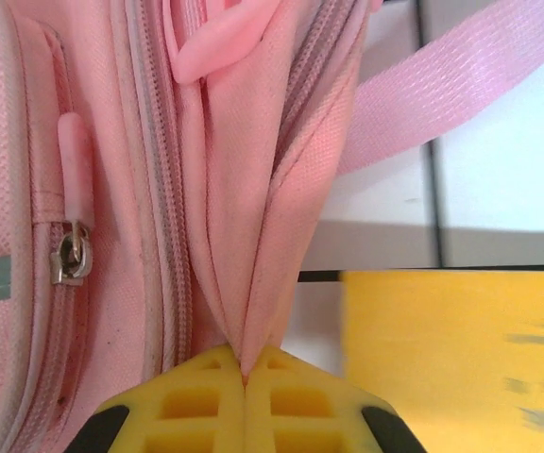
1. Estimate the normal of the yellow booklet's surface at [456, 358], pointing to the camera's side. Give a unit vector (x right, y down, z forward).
x=-0.16, y=-0.06, z=-0.98
